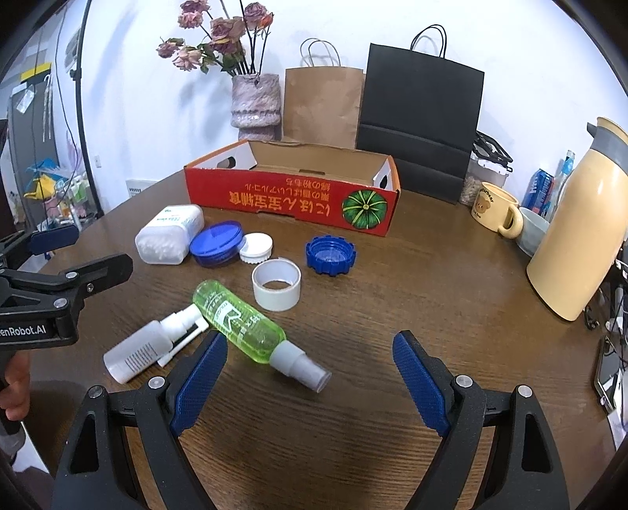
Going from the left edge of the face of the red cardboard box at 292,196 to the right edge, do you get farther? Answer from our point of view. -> No.
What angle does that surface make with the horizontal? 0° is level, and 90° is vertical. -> 87 degrees.
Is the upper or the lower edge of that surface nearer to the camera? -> Upper.
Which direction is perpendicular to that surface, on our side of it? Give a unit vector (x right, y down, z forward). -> (-0.24, 0.62, -0.75)
